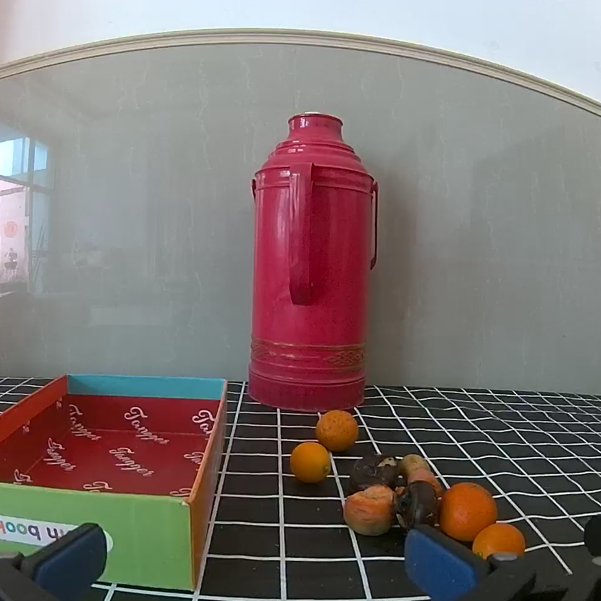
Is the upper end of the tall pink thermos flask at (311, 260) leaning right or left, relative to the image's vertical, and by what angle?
Right by 3 degrees
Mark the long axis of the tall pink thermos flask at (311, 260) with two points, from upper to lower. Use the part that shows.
(316, 113) and (302, 410)
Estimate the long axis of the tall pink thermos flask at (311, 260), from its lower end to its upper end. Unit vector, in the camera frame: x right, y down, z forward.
[0.06, -0.99, -0.12]
